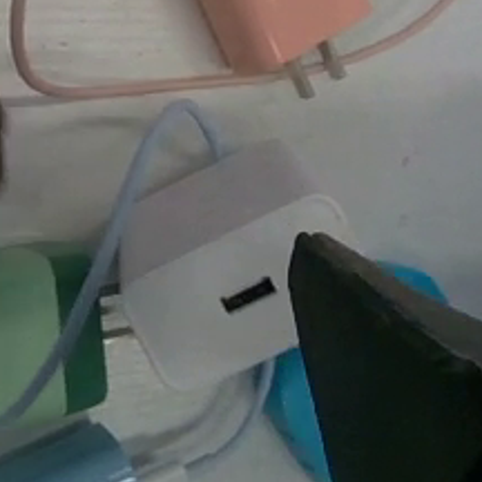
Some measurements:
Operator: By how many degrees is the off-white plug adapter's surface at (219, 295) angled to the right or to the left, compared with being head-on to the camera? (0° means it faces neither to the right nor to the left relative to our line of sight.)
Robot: 9 deg to the right
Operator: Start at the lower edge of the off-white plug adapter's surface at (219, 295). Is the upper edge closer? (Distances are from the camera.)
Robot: Yep
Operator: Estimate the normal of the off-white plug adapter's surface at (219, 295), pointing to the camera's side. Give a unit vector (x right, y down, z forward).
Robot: (0.16, 0.32, -0.93)
